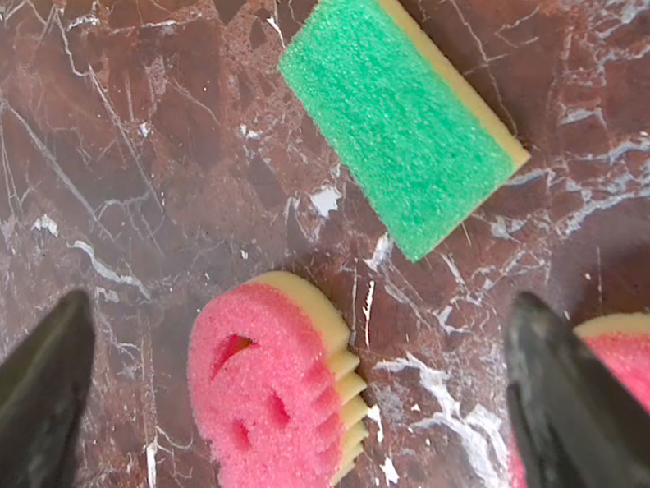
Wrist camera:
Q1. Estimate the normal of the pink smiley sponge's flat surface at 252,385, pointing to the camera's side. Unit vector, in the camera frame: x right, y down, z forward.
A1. x=-0.61, y=0.28, z=-0.75

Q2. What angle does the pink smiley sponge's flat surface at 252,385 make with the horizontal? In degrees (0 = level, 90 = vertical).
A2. 1°

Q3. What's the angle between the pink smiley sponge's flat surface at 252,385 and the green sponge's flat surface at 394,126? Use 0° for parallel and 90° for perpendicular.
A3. 1°

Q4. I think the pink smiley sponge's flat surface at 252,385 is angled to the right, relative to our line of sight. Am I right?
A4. no

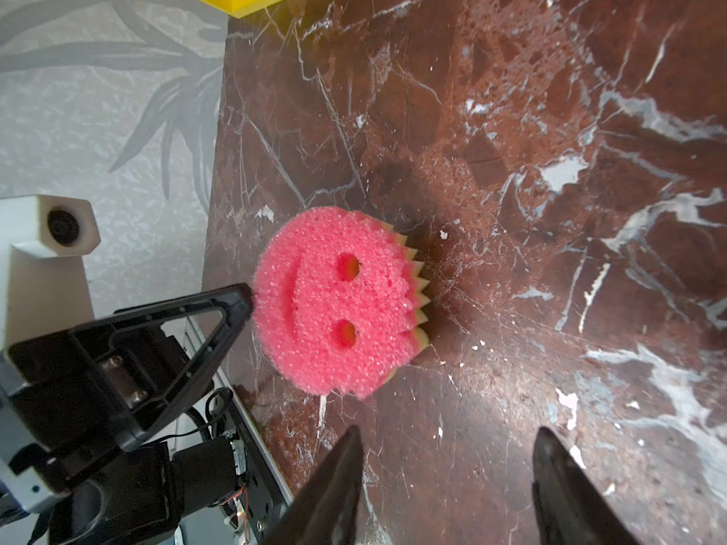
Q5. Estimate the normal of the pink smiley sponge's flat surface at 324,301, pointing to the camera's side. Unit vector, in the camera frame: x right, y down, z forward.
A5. x=-0.61, y=0.06, z=-0.79

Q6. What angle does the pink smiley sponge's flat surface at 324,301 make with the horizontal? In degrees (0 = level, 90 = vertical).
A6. 16°

